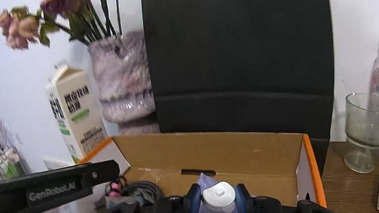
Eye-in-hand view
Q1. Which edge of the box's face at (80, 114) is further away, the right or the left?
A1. the right edge

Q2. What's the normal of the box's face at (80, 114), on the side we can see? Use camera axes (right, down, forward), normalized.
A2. (0.83, 0.01, -0.56)

